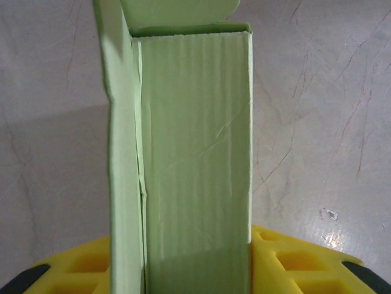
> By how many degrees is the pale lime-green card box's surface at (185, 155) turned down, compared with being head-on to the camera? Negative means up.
3
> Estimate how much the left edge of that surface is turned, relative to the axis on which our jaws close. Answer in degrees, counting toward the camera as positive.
1
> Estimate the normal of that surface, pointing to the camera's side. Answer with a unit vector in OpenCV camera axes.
(0.03, 0.01, -1.00)
